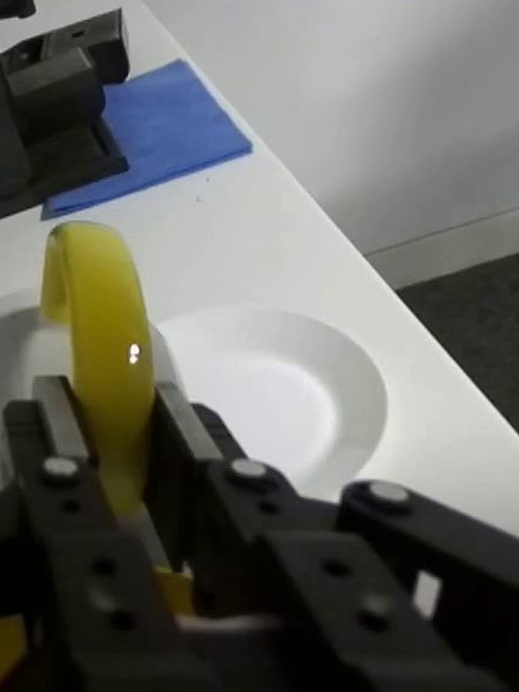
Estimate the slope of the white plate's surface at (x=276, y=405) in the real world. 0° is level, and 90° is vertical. 1 degree.
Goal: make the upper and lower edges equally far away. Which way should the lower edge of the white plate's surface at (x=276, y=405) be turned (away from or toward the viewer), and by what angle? Turn it 44 degrees away from the viewer.
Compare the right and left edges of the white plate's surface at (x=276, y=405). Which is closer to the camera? The right edge.
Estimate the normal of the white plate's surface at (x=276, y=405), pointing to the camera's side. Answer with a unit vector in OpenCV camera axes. x=-0.12, y=-0.73, z=-0.67
